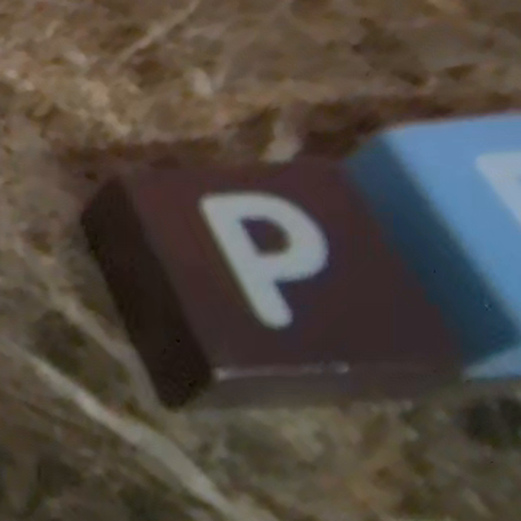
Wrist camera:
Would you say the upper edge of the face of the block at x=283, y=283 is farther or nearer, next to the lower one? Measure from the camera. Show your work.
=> Normal (right, down, forward): x=0.42, y=-0.43, z=-0.80
Result: farther
